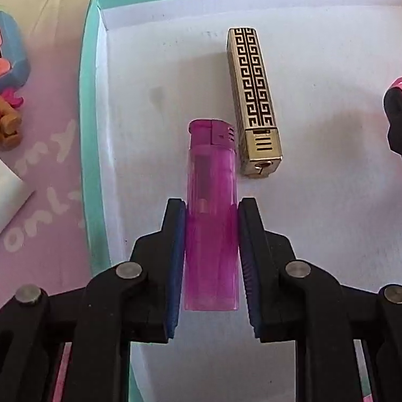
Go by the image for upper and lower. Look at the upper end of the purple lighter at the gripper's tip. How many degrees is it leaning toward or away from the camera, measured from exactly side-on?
Away by 7 deg
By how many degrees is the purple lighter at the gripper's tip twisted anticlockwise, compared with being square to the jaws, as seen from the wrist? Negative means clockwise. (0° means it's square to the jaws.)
0
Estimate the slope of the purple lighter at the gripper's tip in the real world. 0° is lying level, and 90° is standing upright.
7 deg
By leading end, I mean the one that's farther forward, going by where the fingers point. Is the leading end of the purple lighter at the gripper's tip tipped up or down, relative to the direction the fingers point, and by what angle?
Up by 53 deg
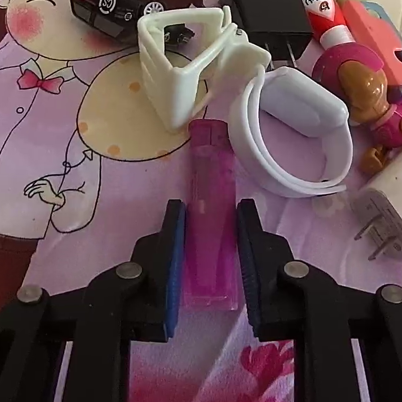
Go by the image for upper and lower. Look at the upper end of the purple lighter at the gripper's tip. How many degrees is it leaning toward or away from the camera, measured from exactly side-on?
Away by 15 deg
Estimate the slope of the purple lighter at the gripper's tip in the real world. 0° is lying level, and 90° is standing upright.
0 deg
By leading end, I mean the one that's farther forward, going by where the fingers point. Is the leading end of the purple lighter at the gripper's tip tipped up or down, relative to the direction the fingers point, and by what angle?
Up by 45 deg
